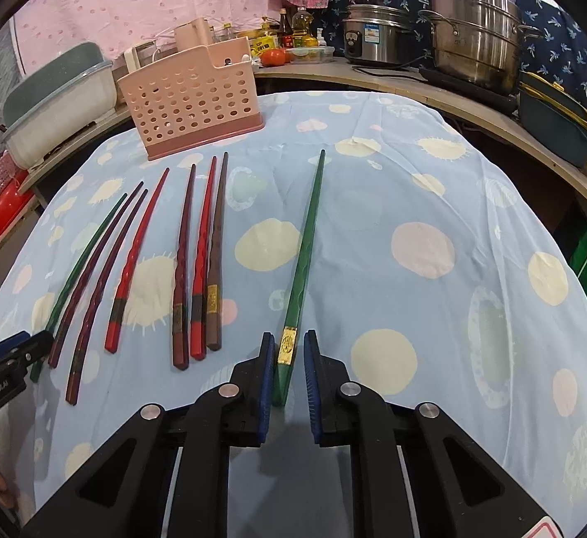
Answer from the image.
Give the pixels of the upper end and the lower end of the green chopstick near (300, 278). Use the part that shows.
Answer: (323, 149) and (276, 406)
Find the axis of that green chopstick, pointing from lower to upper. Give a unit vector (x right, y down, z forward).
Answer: [0.16, -0.77, 0.62]
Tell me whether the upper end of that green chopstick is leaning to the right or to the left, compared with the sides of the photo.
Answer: right
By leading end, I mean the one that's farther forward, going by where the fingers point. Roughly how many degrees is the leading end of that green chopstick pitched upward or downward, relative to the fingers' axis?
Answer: up by 38°
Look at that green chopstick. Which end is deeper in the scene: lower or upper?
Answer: upper
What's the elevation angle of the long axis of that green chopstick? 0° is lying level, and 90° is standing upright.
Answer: 1°
